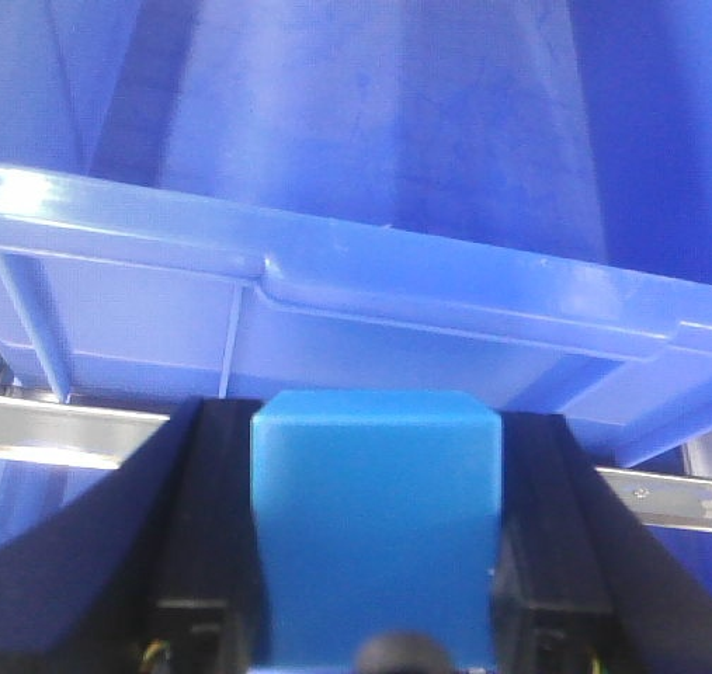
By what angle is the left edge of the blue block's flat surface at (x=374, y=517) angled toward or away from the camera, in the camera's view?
5° toward the camera
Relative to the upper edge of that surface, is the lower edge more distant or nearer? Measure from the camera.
more distant
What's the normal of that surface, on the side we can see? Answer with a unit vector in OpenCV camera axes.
x=0.05, y=0.09, z=-0.99
